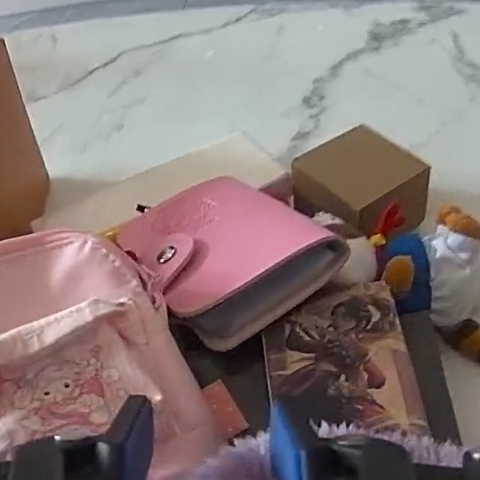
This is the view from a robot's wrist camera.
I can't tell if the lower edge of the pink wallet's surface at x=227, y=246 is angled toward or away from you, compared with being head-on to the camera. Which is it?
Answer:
Toward
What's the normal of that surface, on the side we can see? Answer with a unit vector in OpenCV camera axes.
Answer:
(-0.33, -0.76, -0.56)
